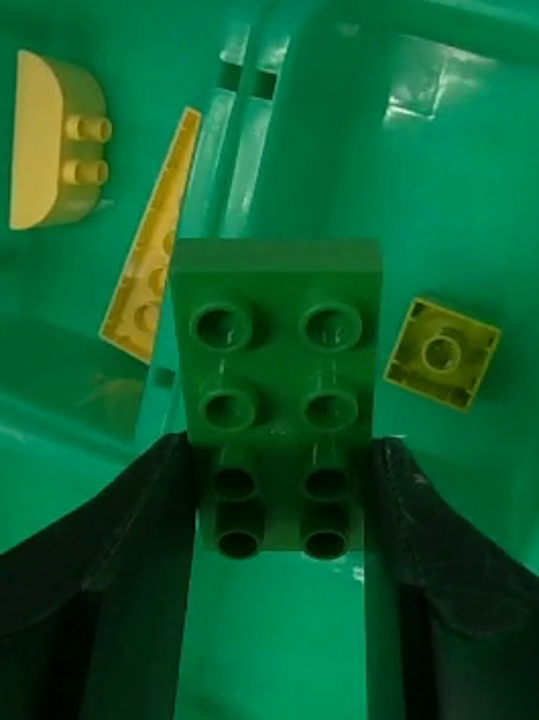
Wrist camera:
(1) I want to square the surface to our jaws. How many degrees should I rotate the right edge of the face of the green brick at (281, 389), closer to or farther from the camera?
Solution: Turn it farther from the camera by 1°
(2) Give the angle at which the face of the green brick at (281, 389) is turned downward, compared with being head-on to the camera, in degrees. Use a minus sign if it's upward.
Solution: 36
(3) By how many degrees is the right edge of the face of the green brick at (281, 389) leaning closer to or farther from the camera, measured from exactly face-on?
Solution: Closer by 3°
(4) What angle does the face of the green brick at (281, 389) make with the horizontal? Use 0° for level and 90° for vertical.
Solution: 26°
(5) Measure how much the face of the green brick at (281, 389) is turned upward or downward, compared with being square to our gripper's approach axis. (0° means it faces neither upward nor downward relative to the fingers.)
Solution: Up by 16°
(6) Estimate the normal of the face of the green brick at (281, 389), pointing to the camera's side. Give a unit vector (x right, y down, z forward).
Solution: (-0.06, 0.56, -0.83)
